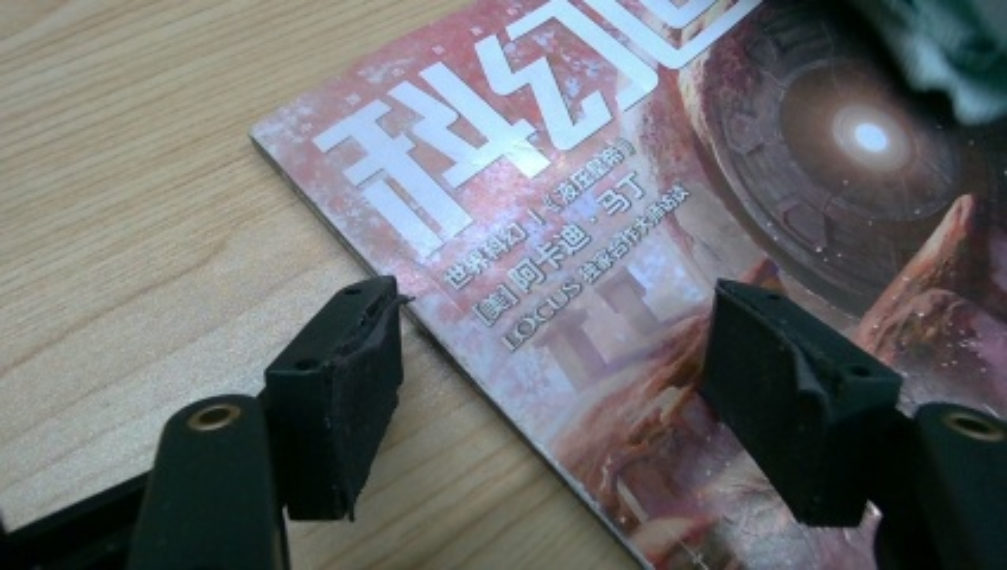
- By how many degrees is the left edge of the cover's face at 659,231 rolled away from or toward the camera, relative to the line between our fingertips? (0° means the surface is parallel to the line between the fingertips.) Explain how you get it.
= Normal (right, down, forward): [0.08, -0.38, -0.92]
Line between the fingertips: [1.00, 0.00, 0.00]
Result: Toward by 4 degrees.
